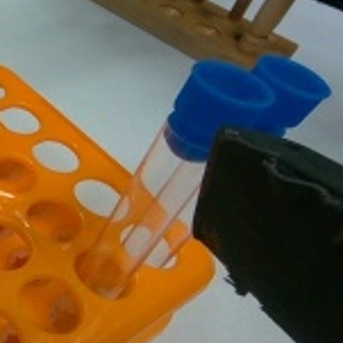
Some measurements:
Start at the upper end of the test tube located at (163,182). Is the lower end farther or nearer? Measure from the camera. Farther
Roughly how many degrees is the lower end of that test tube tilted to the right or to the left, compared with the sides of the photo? 31° left
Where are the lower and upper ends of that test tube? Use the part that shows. (97,293) and (233,64)
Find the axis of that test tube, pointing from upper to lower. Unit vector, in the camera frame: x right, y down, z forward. (-0.37, 0.69, 0.62)
